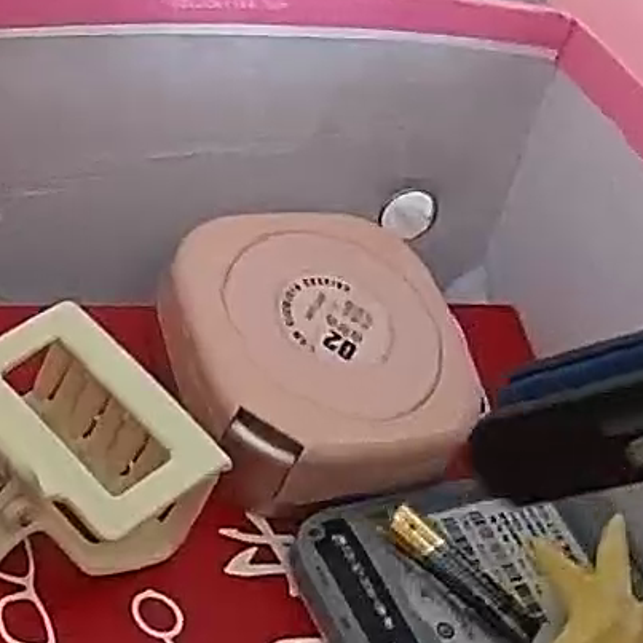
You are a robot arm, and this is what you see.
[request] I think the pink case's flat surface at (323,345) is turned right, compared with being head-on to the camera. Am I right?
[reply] yep
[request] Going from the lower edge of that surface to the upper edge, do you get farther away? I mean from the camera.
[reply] yep
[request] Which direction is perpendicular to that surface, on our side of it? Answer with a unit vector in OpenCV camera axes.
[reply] x=0.34, y=-0.62, z=-0.71
